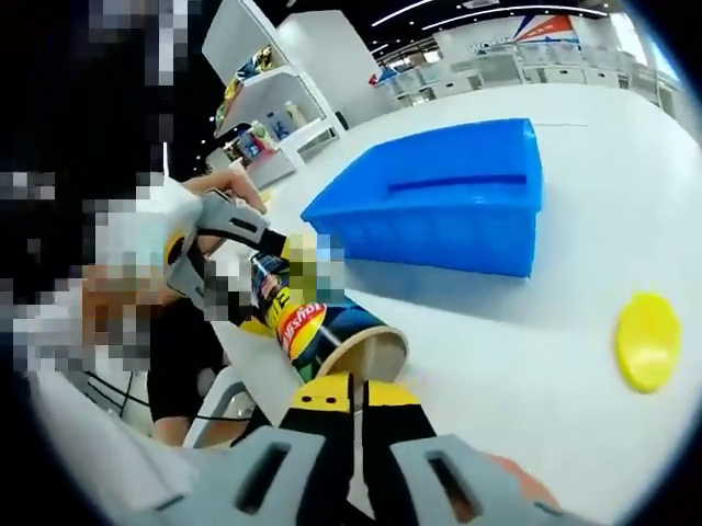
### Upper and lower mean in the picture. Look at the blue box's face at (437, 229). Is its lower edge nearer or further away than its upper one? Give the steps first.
Normal (right, down, forward): (-0.48, 0.80, -0.35)
Result: Further away

